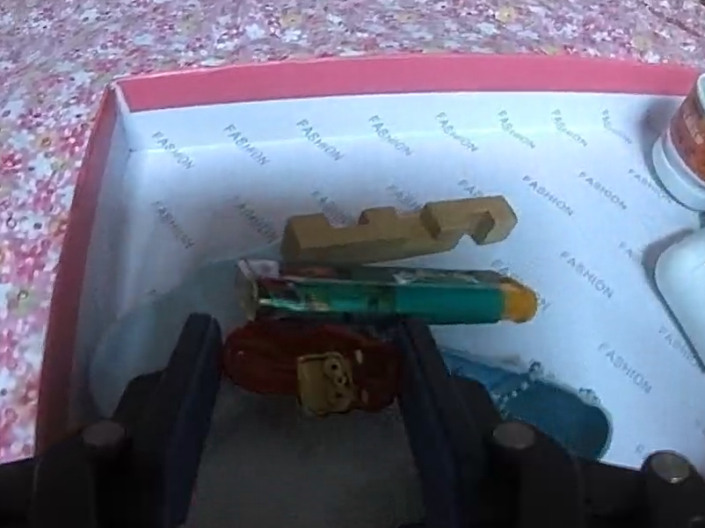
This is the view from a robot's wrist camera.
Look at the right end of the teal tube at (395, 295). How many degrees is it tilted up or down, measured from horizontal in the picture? down by 3 deg
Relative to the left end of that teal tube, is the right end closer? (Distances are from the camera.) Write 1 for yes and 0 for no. 0
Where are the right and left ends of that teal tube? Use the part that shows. (539, 299) and (251, 286)
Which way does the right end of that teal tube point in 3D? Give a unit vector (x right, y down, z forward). (0.97, 0.07, 0.24)
